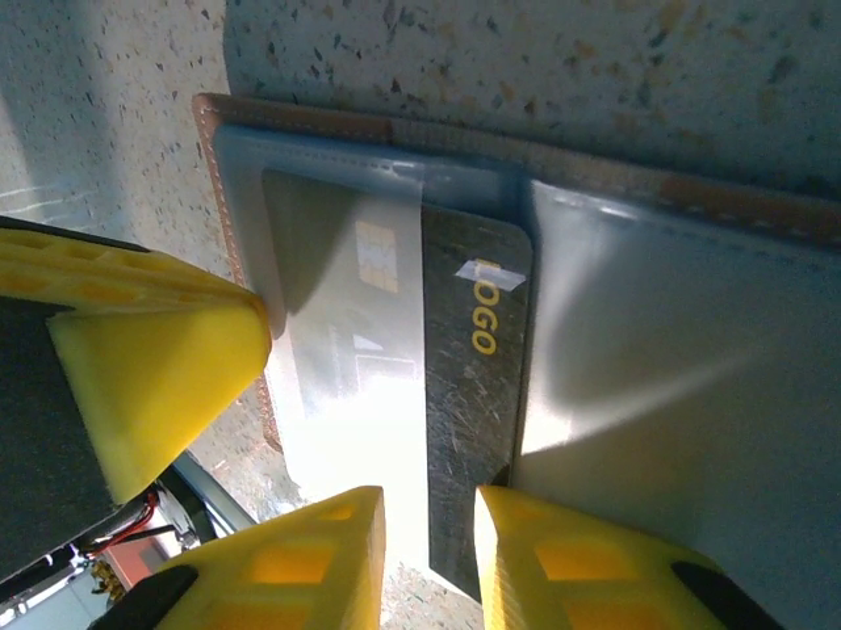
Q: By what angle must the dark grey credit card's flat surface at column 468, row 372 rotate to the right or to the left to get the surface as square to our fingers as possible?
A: Turn it right by 36°
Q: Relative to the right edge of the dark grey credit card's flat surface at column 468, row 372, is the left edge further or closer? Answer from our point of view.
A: Further
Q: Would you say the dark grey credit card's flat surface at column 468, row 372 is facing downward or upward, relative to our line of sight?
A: Down
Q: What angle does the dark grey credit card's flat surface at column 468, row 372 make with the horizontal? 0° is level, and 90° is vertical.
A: 6°
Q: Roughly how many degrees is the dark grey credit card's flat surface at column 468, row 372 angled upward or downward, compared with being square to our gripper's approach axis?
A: Down by 6°
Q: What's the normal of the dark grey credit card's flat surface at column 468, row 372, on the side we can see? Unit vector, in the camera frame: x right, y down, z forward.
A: (-0.59, 0.43, -0.68)
